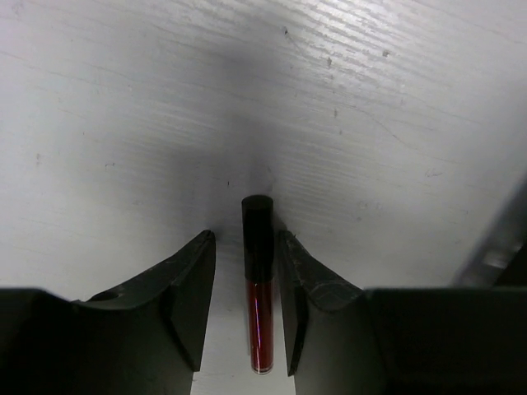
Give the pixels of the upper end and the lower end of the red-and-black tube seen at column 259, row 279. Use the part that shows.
column 255, row 195 and column 263, row 374

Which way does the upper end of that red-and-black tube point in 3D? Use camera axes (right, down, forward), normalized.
x=-0.03, y=-0.90, z=-0.44

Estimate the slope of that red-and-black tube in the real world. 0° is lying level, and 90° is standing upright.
0°

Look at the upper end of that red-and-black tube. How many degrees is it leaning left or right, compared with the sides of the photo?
left by 3°

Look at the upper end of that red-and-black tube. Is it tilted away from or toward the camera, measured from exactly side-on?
toward

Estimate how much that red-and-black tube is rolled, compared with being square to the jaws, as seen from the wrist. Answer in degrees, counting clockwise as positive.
-2

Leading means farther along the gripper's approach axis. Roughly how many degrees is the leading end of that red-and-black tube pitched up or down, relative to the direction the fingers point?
up by 66°

